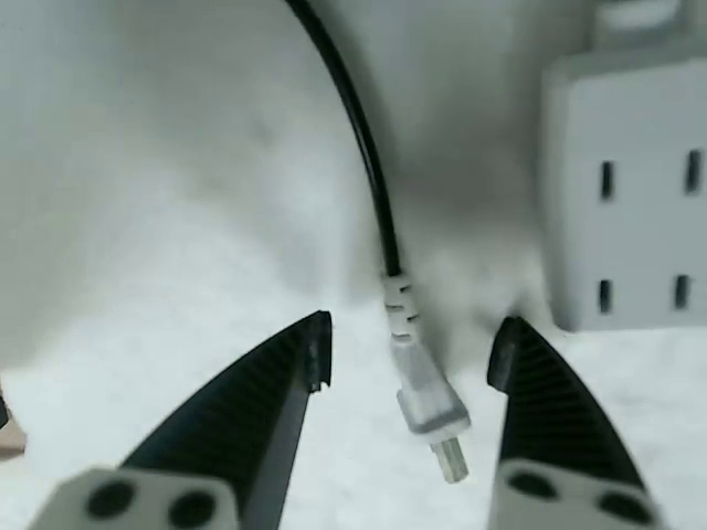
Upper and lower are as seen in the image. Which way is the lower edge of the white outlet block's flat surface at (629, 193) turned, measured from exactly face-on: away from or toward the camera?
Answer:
Away
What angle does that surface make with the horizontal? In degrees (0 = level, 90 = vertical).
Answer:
5 degrees
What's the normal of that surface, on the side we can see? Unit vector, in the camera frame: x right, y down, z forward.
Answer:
x=-0.25, y=0.41, z=-0.88
